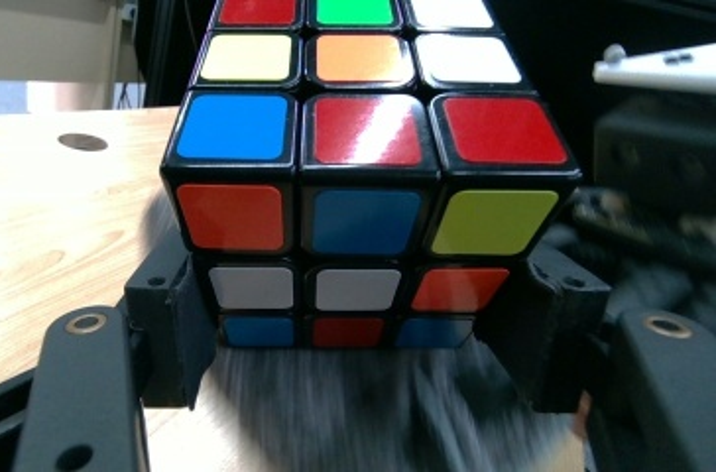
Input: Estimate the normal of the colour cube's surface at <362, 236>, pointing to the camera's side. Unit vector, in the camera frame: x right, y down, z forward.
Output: [0.06, 0.77, -0.64]
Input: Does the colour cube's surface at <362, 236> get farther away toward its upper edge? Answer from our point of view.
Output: nope
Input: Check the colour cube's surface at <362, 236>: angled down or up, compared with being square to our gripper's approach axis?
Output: down
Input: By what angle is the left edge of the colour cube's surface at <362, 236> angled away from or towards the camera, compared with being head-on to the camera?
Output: towards the camera by 6 degrees
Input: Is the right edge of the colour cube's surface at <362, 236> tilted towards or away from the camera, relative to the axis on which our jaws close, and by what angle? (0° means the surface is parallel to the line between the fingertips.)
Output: towards the camera by 1 degree
